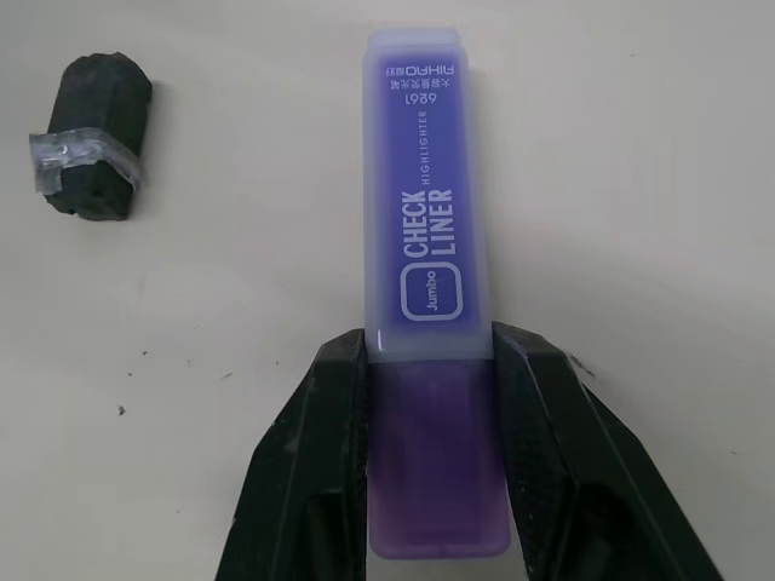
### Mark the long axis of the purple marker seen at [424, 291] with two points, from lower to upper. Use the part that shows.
[439, 558] and [409, 28]

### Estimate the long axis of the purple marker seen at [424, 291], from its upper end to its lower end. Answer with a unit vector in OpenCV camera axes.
(0.04, 0.97, -0.24)

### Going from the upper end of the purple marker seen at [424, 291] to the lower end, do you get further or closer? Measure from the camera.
closer

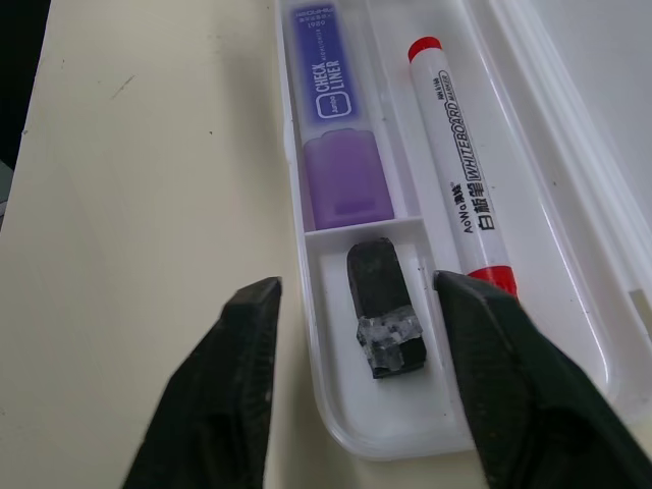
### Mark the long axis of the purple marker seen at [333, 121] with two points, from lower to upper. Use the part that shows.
[352, 226] and [311, 0]

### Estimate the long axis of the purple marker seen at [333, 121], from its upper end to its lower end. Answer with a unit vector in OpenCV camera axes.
(0.14, 0.92, -0.37)

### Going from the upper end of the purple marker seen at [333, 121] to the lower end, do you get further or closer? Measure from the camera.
closer

